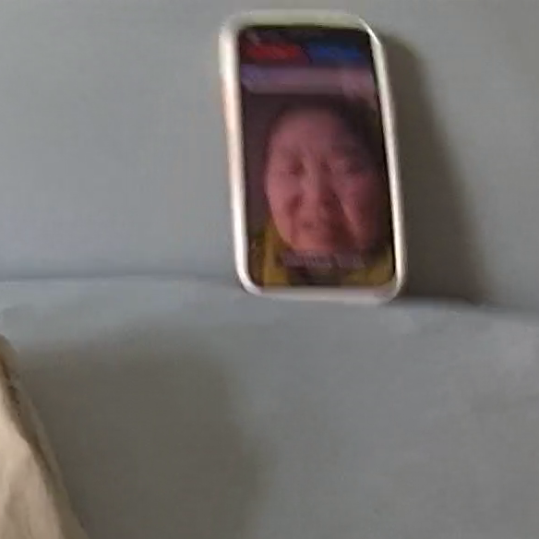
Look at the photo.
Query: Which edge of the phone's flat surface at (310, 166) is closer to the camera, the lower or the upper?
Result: Lower
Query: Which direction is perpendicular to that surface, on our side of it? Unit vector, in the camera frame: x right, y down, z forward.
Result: [0.03, -0.07, -1.00]
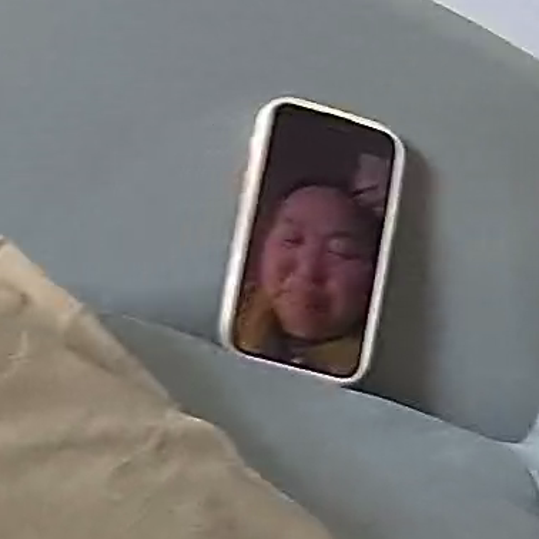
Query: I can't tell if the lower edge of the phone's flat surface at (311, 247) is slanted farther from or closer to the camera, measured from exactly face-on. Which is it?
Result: Closer
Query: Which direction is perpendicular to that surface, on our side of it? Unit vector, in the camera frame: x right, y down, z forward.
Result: [0.27, -0.19, -0.94]
